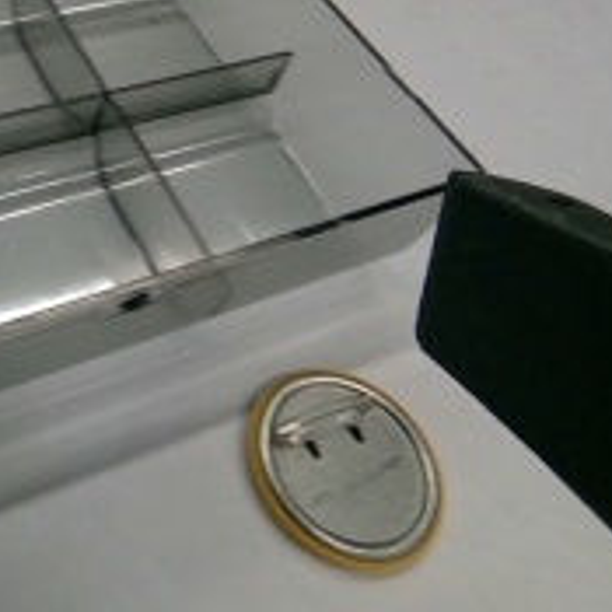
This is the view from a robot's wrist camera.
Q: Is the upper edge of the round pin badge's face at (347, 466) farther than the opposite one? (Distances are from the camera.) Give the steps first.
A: Normal (right, down, forward): x=0.45, y=-0.48, z=-0.75
Result: Yes
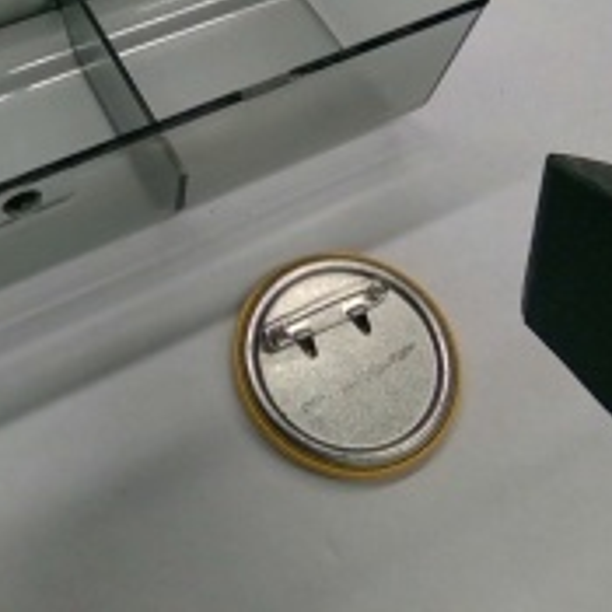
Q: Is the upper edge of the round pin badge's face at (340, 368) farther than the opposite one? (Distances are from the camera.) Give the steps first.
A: Normal (right, down, forward): x=0.22, y=-0.38, z=-0.90
Result: Yes
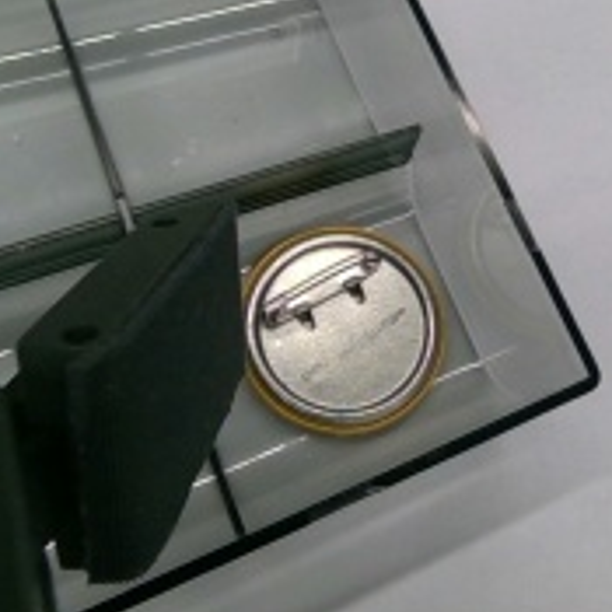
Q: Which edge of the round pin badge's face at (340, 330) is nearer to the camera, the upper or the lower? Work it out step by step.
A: Normal (right, down, forward): x=0.08, y=-0.27, z=-0.96
Result: Lower
